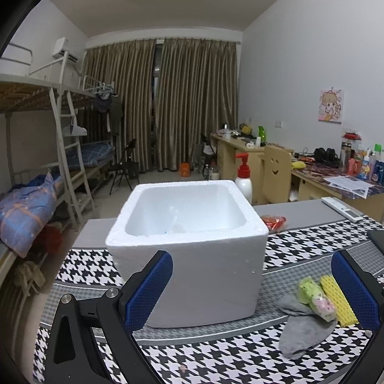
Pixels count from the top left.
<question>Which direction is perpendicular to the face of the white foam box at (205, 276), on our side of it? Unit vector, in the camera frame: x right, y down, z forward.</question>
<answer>(0.04, 0.36, -0.93)</answer>
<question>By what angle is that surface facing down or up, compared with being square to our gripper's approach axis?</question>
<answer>Down by 8°.</answer>
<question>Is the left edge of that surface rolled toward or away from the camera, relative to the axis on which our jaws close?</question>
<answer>Toward.</answer>
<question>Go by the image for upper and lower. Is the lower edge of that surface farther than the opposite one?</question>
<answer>Yep.</answer>
